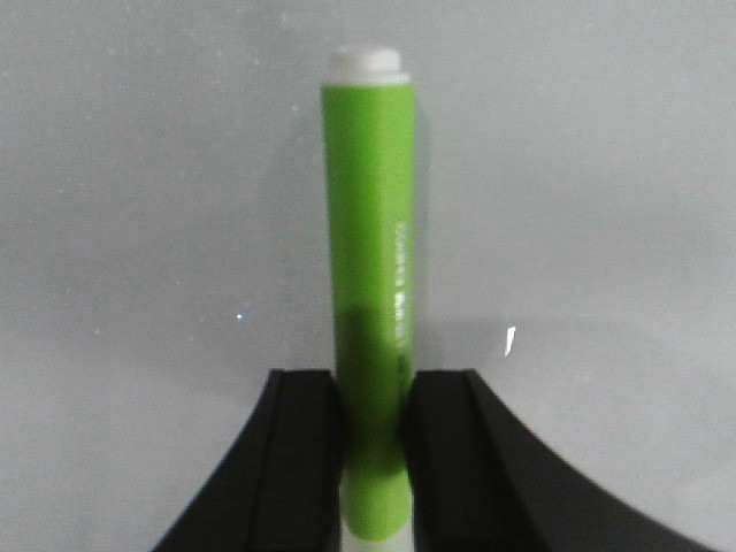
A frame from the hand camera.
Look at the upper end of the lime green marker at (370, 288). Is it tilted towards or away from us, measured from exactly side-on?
towards
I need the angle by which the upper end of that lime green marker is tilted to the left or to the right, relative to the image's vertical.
left by 1 degree
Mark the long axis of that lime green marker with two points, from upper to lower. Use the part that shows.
(367, 46) and (374, 541)
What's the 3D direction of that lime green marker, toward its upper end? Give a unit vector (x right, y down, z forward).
(-0.01, -0.91, -0.42)
